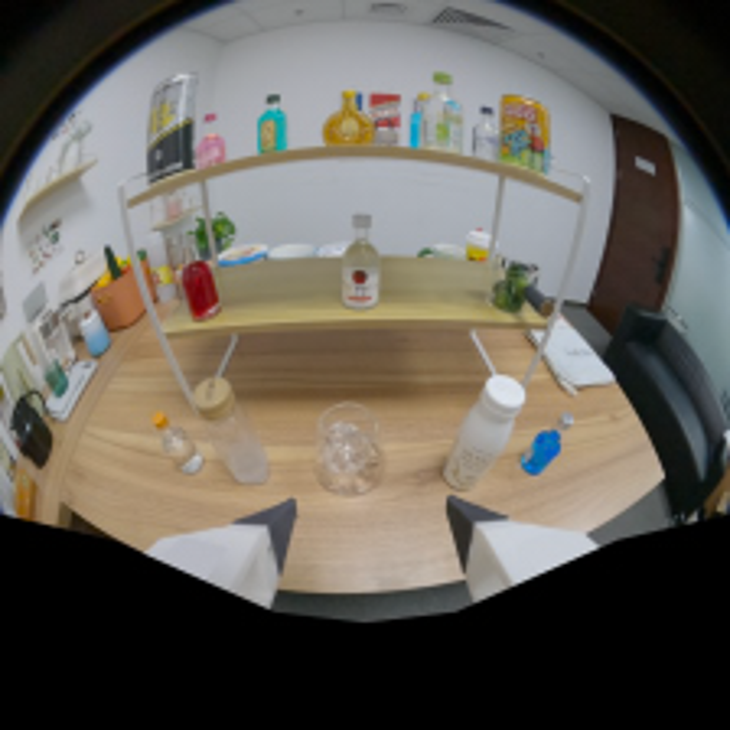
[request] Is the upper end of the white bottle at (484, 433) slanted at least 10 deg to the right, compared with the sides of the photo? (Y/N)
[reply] Y
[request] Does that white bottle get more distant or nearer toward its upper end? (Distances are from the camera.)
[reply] nearer
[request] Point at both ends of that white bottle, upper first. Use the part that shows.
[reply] (512, 379) and (452, 486)
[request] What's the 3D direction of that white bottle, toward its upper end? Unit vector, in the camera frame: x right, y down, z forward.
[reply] x=0.11, y=-0.81, z=-0.57
